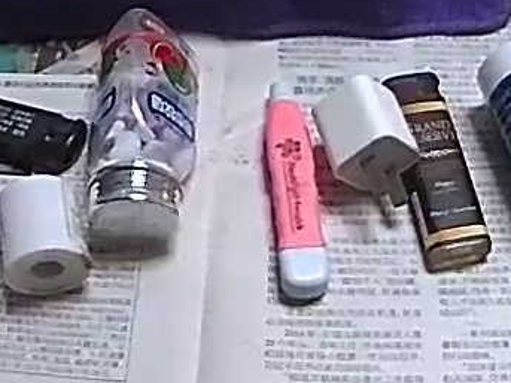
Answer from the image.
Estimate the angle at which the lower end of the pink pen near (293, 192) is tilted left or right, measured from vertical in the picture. 7° right
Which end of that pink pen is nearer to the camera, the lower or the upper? Lower
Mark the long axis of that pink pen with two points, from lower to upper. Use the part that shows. (306, 302) and (279, 82)
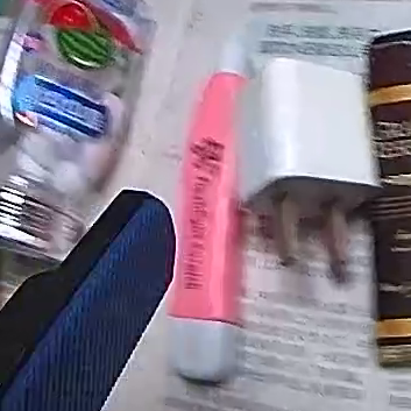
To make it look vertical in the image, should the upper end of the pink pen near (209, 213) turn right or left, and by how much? Turn it 2° left
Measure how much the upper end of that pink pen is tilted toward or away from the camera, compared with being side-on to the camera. 16° away
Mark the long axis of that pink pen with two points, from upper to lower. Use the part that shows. (220, 43) and (208, 382)
